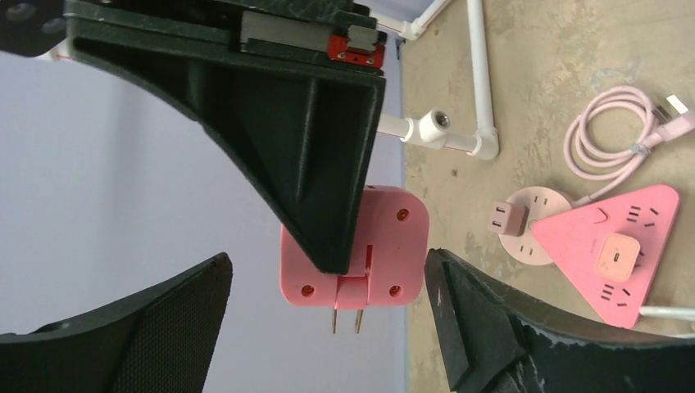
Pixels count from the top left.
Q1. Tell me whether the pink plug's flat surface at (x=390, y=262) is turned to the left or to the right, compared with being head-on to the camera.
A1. Right.

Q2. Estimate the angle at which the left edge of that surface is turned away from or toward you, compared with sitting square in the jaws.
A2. 8 degrees toward.

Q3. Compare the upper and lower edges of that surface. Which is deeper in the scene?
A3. Lower.

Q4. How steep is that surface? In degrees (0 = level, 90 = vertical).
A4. 76 degrees.

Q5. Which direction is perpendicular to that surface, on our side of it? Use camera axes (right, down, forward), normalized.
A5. x=0.14, y=0.21, z=-0.97

